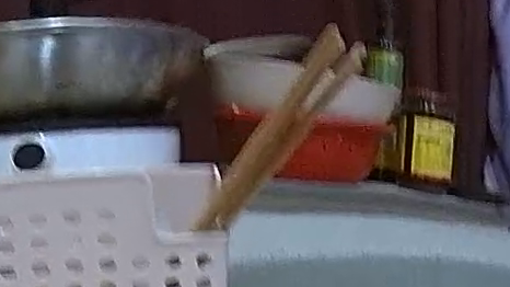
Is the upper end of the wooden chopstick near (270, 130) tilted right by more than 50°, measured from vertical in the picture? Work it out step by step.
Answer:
Ends: upper (343, 30); lower (200, 233)
Result: no
